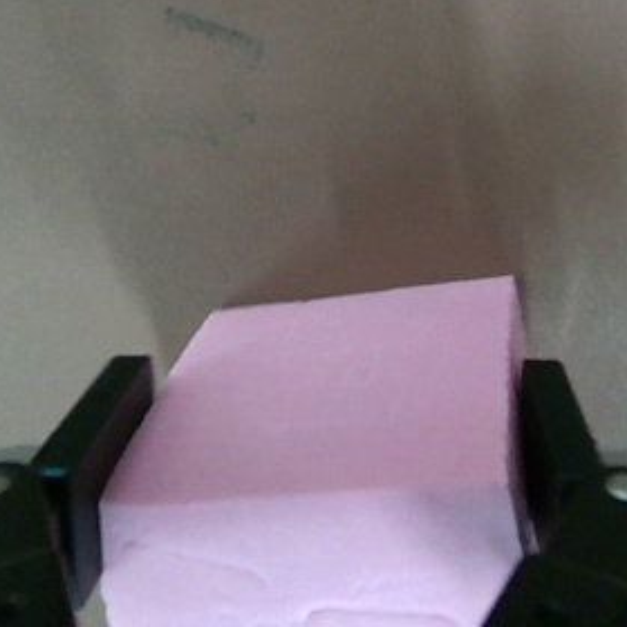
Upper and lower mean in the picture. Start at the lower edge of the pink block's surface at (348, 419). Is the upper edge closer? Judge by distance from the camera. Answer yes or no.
no
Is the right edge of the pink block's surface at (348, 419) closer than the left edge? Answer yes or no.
yes
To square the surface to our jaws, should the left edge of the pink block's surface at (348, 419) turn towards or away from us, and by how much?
turn it 9 deg towards us
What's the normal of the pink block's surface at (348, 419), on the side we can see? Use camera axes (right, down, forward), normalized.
[-0.21, -0.88, -0.43]
